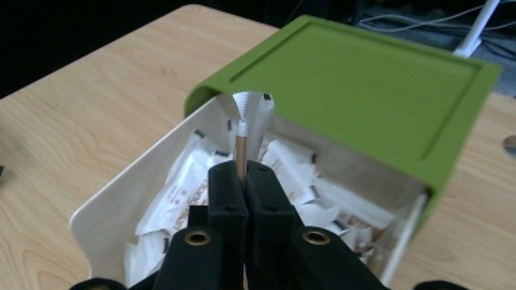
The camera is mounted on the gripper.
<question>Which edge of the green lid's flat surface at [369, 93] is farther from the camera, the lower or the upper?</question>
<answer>Upper.</answer>
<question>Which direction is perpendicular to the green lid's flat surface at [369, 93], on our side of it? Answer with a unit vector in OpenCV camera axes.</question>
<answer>(0.06, -0.74, -0.67)</answer>
